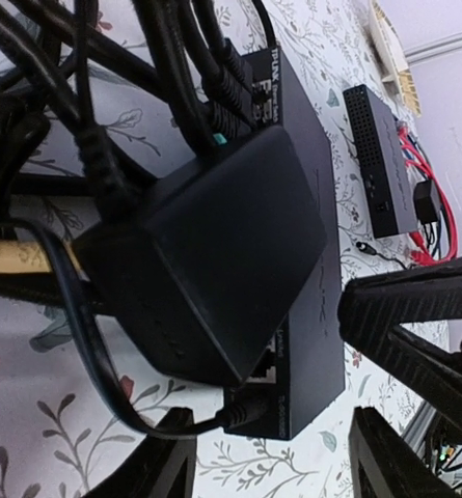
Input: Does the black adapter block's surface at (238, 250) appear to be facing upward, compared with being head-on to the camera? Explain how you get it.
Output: Normal (right, down, forward): [0.74, -0.12, -0.66]
Result: Yes
